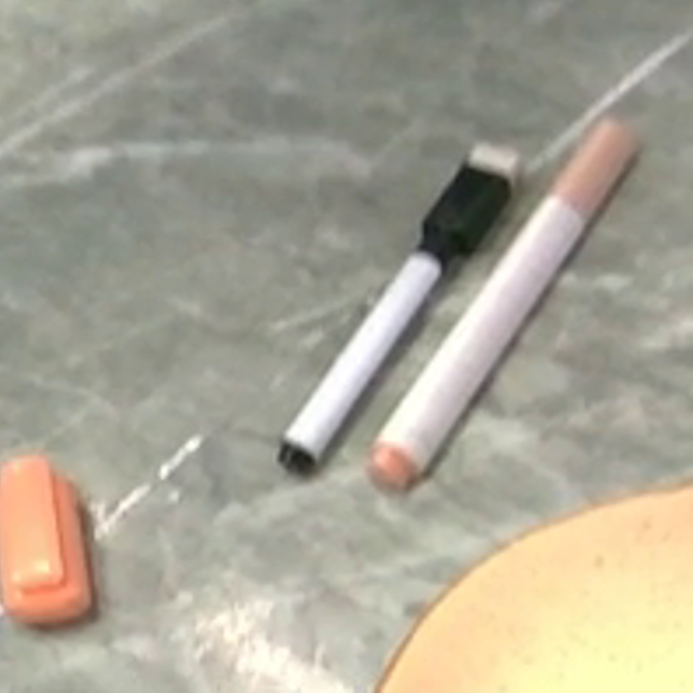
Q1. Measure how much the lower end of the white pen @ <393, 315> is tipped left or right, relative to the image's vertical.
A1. 35° left

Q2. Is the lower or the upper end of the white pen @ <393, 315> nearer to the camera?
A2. the lower end

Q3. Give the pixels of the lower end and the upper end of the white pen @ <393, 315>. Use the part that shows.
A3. <285, 468> and <509, 152>

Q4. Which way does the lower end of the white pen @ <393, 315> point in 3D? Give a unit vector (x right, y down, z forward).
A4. [-0.49, 0.77, -0.42]

